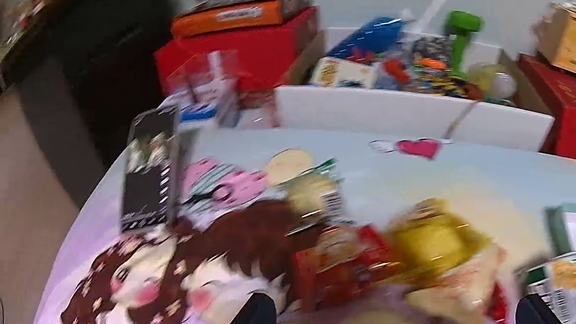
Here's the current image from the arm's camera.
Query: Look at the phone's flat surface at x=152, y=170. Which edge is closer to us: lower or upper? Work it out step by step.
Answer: Normal (right, down, forward): [-0.14, -0.48, -0.87]
Result: the lower edge
